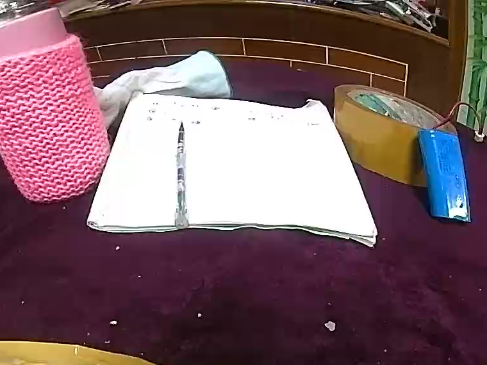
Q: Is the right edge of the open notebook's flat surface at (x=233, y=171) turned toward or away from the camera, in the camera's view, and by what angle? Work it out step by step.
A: Normal (right, down, forward): x=0.03, y=-0.81, z=-0.59
Result: 1 deg away
